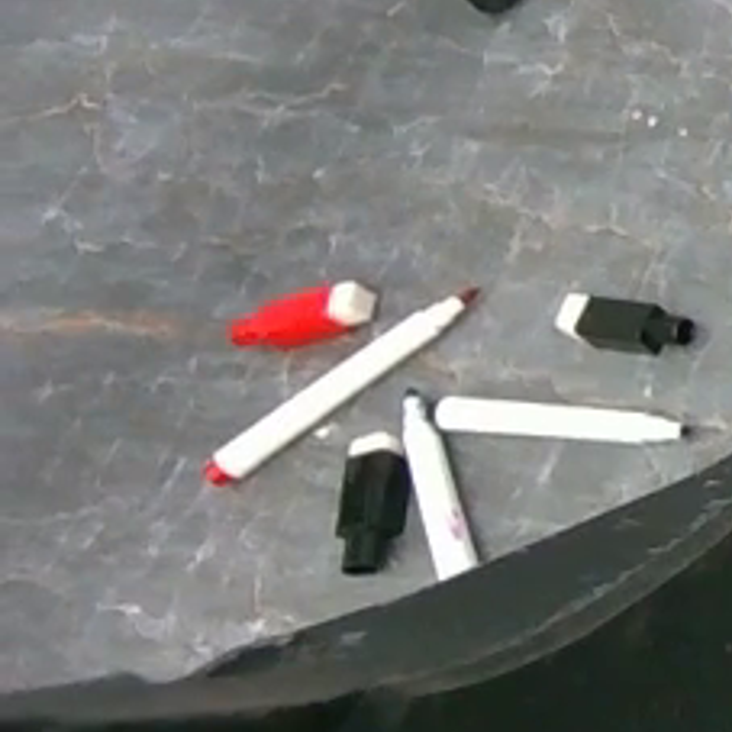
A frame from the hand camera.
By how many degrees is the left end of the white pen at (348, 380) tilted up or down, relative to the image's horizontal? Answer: 35° down
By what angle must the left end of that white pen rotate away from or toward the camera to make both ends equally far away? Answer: turn it 14° toward the camera
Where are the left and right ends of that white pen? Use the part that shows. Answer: (207, 479) and (474, 290)
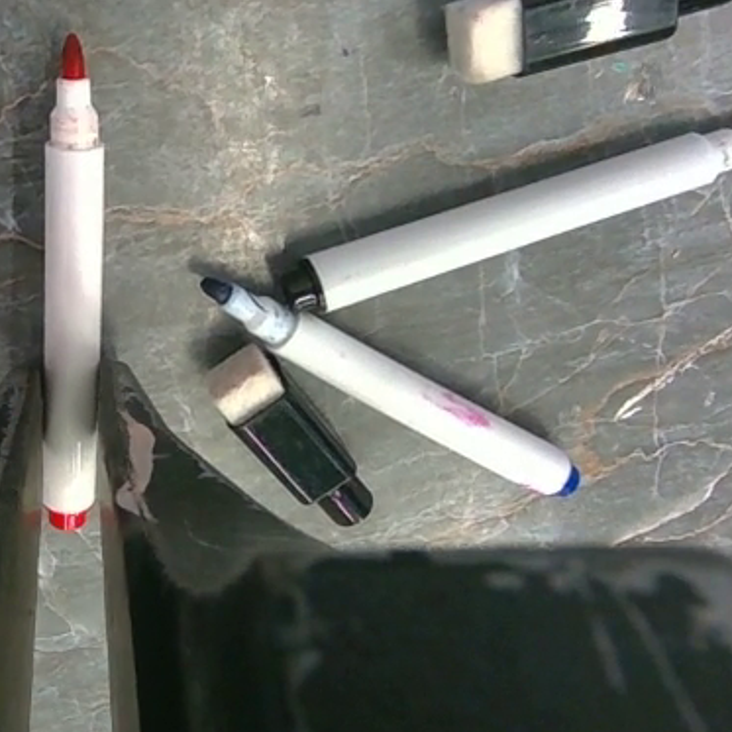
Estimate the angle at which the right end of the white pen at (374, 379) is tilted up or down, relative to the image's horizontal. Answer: 29° down
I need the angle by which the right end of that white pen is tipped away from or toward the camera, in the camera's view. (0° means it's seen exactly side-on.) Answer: 37° away
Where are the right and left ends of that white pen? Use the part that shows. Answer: (575, 490) and (201, 283)
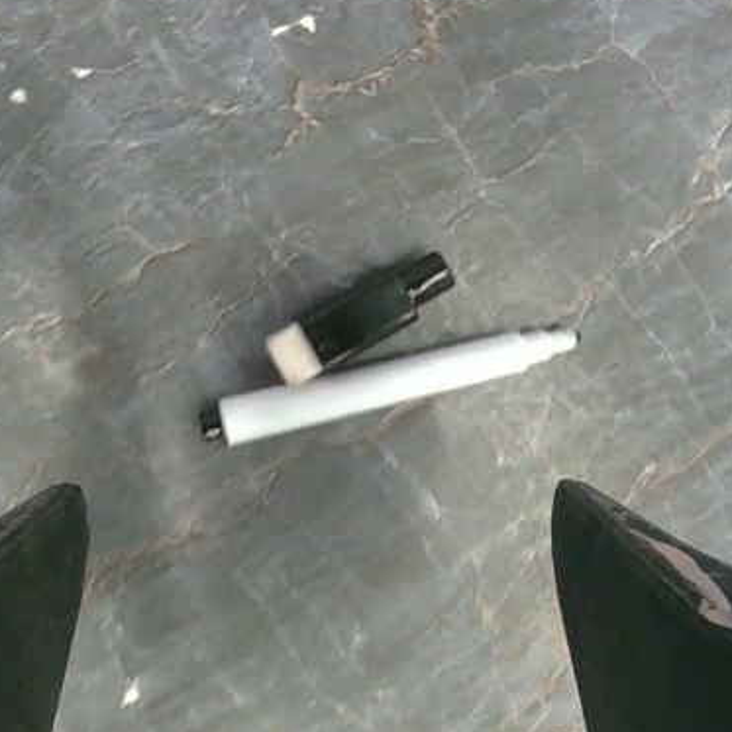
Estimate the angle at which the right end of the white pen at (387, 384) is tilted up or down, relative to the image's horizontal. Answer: 14° up
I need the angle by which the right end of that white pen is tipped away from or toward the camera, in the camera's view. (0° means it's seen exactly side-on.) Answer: 9° away
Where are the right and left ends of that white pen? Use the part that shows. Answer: (578, 335) and (202, 431)
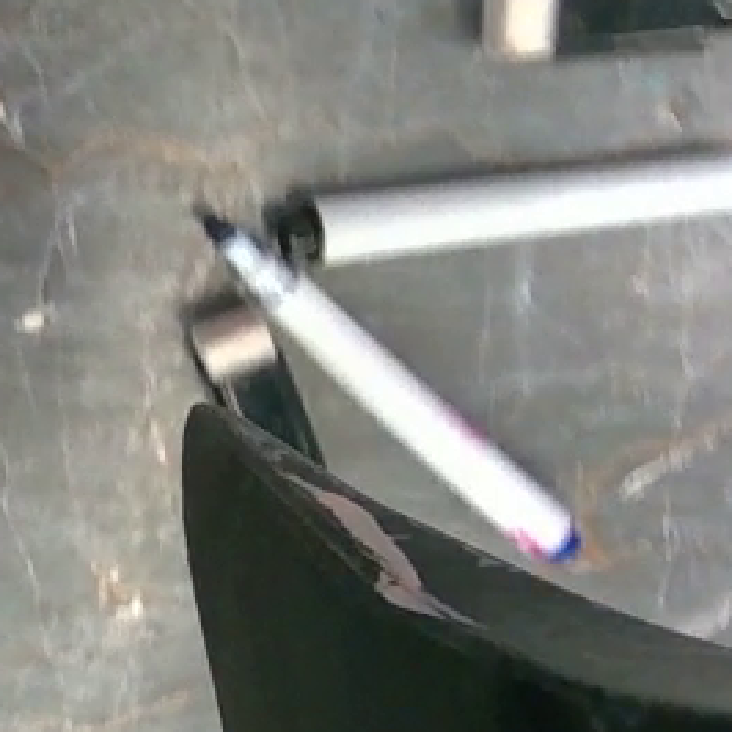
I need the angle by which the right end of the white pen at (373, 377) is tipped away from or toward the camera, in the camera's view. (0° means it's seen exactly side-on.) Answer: 30° away
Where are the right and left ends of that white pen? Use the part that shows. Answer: (567, 557) and (201, 217)
